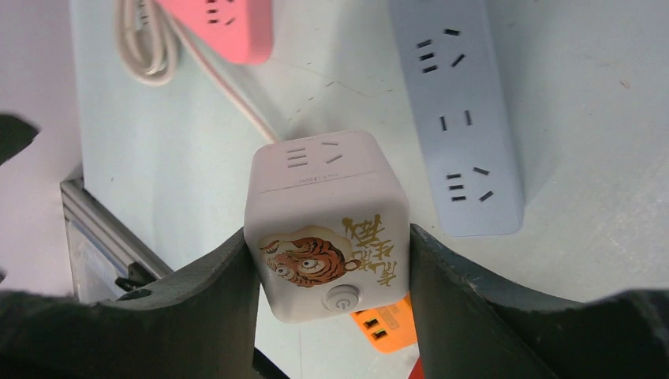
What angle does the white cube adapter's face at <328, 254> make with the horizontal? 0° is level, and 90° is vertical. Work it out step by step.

Normal (right, down, forward): x=0.11, y=0.44, z=-0.89
Up: x=-0.54, y=0.27, z=-0.80
Result: 39 degrees

